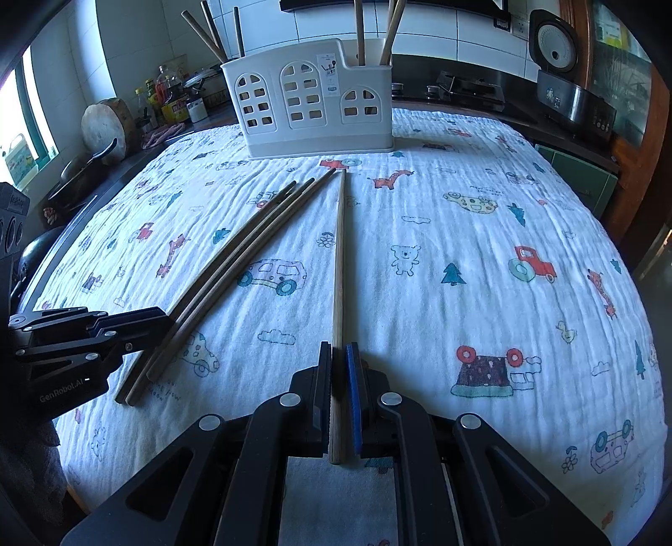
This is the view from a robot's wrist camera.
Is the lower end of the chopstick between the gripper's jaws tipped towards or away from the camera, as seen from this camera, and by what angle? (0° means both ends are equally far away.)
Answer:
44° towards.
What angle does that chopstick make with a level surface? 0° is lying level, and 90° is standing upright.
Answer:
1°.
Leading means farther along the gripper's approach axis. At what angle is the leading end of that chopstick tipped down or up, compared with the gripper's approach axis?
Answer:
38° up.
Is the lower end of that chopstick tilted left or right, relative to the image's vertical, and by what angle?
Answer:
1° left.
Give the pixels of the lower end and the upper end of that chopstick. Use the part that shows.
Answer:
335,464 and 341,169
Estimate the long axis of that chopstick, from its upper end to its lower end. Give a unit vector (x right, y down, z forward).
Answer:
[-0.02, 0.77, -0.64]
